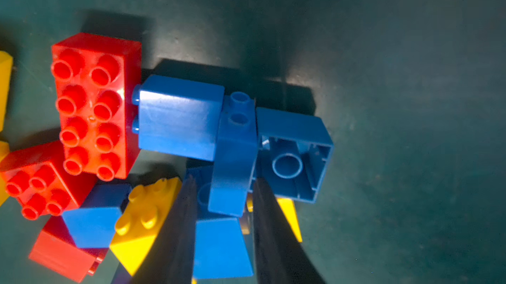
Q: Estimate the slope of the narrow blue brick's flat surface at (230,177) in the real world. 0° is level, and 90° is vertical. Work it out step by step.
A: Normal (right, down, forward): [0.04, 0.58, -0.81]
Up: [0.04, 0.62, -0.78]
Result: 3 degrees
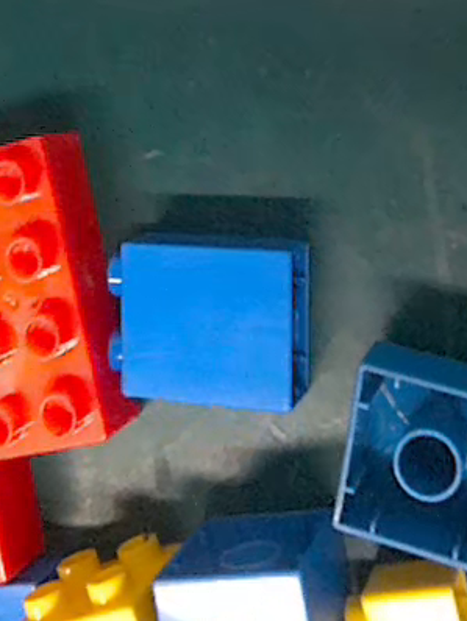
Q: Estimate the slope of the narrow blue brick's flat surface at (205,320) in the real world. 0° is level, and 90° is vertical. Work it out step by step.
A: Normal (right, down, forward): [-0.27, 0.18, -0.95]
Up: [-0.30, 0.18, -0.94]
Result: 1 degree
